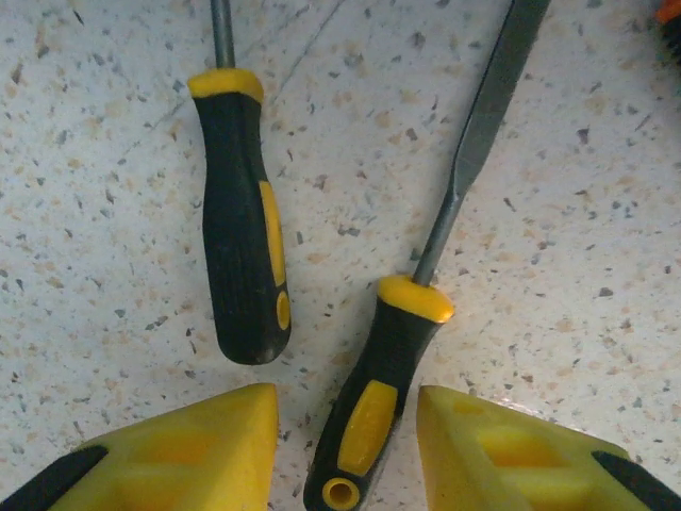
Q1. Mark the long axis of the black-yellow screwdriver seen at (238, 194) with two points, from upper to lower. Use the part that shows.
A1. (214, 0) and (260, 364)

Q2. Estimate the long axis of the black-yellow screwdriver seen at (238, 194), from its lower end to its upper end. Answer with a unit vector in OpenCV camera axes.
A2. (-0.11, -0.99, -0.07)

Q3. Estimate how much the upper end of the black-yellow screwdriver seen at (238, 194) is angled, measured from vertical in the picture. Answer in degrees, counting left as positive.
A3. 7

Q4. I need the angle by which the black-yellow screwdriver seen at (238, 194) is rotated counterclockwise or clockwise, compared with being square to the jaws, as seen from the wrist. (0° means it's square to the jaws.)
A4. Counterclockwise by 7 degrees

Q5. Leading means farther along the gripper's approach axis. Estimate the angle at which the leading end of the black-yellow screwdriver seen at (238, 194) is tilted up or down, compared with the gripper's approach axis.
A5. Up by 67 degrees

